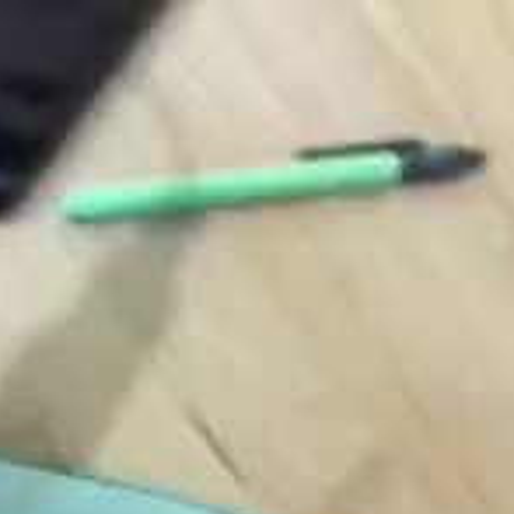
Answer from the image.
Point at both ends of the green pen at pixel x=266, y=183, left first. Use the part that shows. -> x=64, y=212 and x=484, y=151
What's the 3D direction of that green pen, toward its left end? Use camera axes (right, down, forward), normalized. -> (-0.92, 0.12, -0.38)
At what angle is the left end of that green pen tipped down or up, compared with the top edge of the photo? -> 8 degrees down
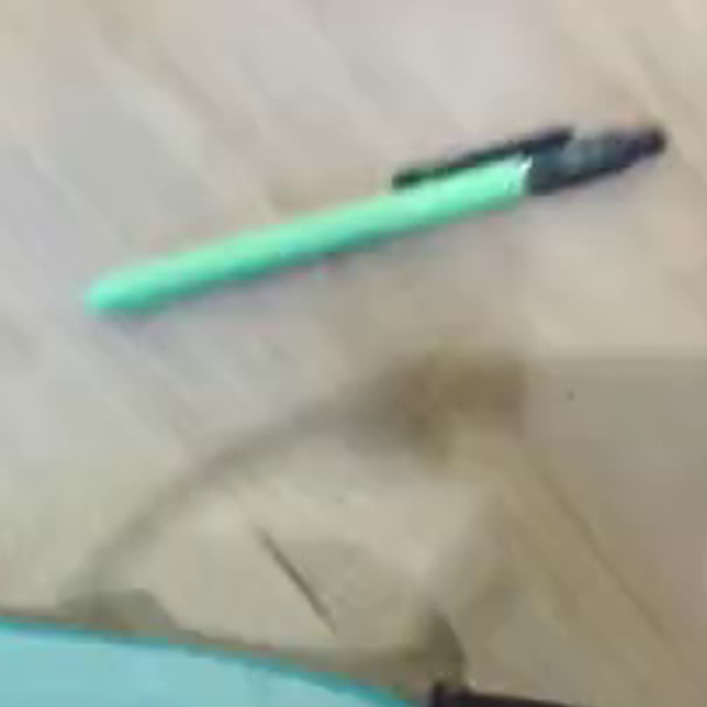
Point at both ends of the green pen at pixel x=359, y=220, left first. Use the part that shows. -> x=88, y=303 and x=661, y=127
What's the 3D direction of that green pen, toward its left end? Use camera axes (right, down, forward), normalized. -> (-0.97, 0.26, 0.01)
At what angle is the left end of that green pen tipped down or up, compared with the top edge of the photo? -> 17 degrees down
